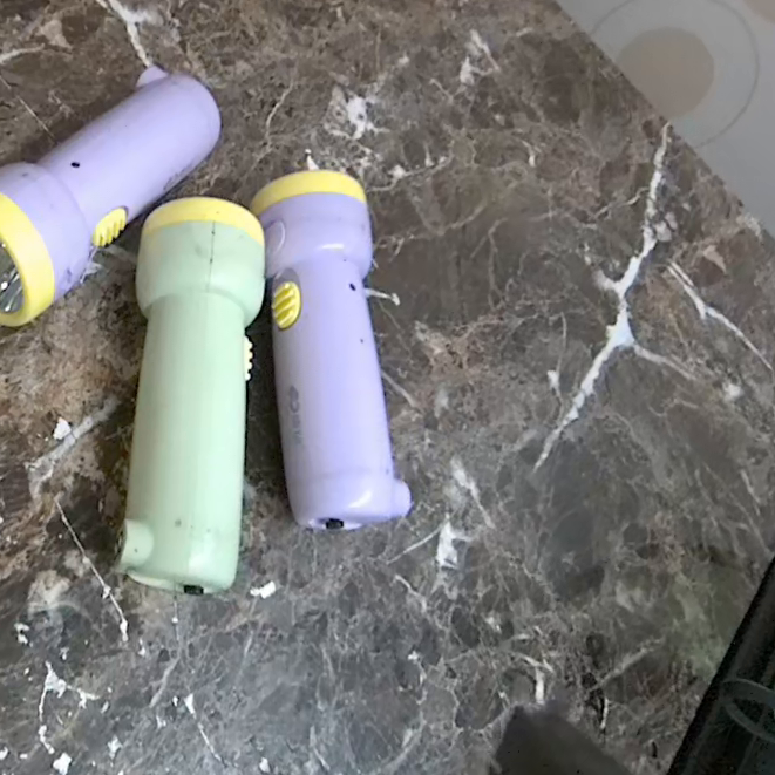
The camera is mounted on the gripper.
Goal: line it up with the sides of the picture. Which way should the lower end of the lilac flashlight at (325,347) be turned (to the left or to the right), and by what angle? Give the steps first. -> Ends: lower (339,528); upper (312,169)
Result: Turn it 4 degrees left
